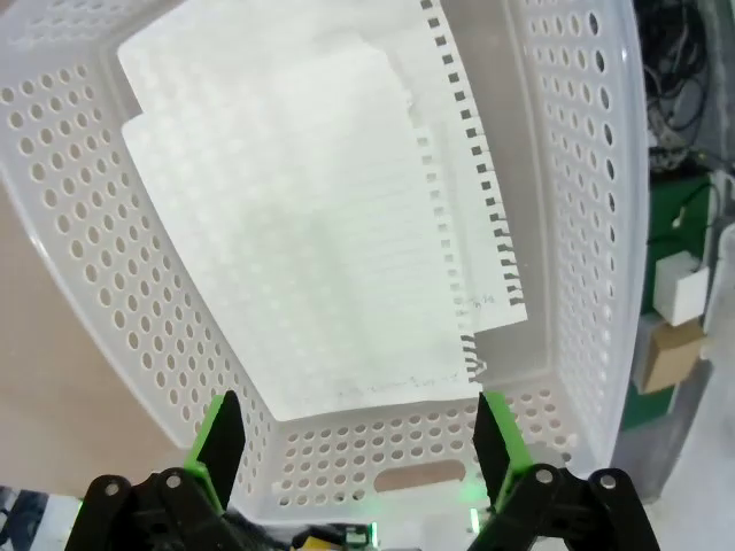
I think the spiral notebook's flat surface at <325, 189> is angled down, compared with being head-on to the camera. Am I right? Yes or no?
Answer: Yes.
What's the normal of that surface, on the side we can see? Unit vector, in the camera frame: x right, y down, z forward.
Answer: (-0.03, 0.52, -0.85)
